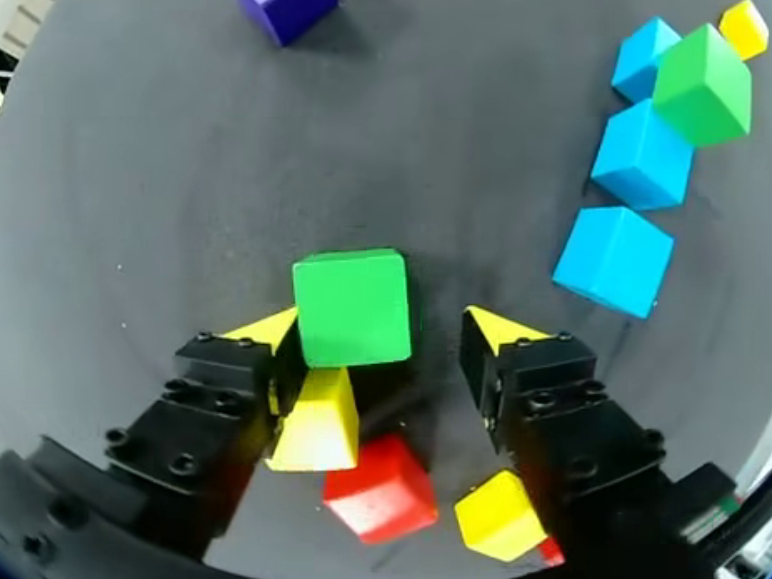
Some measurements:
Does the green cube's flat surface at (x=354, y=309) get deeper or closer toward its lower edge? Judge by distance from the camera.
Deeper.

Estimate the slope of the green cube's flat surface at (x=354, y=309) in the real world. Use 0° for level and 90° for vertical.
0 degrees.

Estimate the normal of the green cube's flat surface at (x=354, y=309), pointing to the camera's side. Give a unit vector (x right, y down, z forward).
(0.02, 0.18, -0.98)

